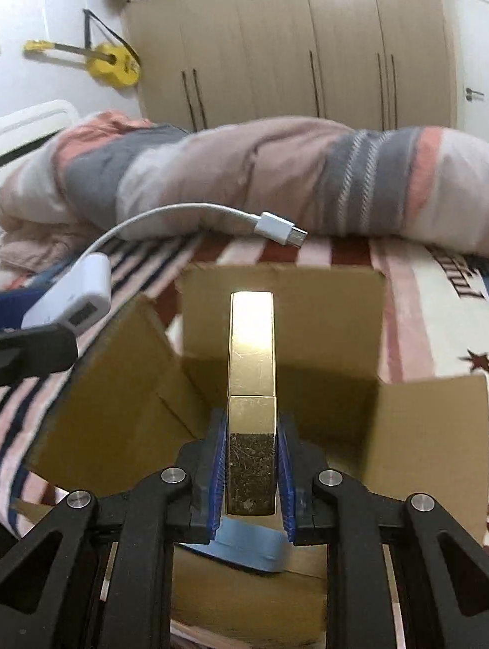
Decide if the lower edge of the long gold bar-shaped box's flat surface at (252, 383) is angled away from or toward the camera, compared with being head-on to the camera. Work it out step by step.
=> Normal (right, down, forward): x=0.05, y=-0.41, z=-0.91
Result: toward the camera
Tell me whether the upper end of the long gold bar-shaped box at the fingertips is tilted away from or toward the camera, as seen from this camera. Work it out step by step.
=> Ends: upper (251, 291); lower (251, 515)
Axis, lower to upper (right, down, forward): x=0.01, y=-0.92, z=0.40
Result: away from the camera
